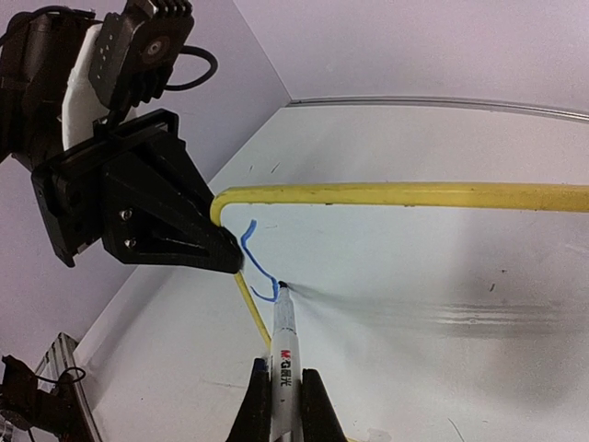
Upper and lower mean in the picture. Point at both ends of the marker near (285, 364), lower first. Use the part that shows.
(286, 441) and (284, 287)

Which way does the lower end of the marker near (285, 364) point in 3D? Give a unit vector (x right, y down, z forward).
[0.04, 0.36, -0.93]

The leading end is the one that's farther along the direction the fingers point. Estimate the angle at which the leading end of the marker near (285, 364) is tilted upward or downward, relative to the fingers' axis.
5° down

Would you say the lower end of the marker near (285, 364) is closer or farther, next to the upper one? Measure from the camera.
closer

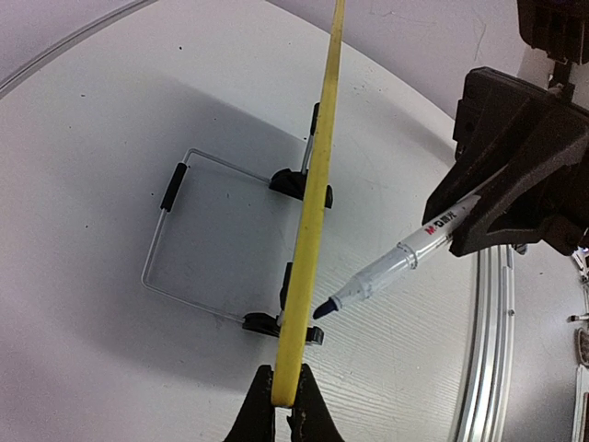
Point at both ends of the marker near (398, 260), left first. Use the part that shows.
(314, 319) and (479, 196)

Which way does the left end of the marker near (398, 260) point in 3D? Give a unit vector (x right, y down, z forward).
[-0.84, 0.47, -0.26]

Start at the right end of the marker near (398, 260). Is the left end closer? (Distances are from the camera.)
yes

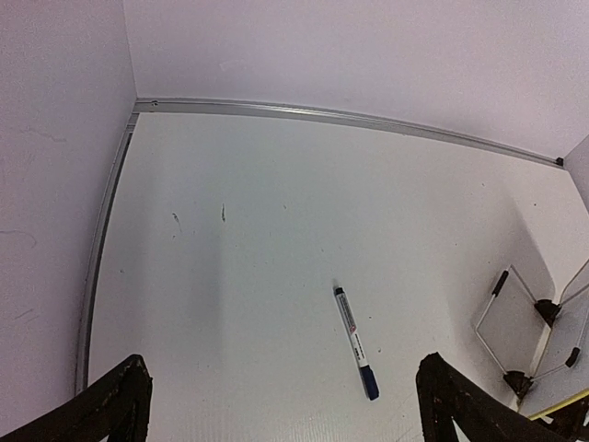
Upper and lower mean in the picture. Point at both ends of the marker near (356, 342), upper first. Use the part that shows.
(336, 286) and (375, 399)

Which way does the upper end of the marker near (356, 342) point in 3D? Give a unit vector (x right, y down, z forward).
[-0.29, -0.86, 0.42]

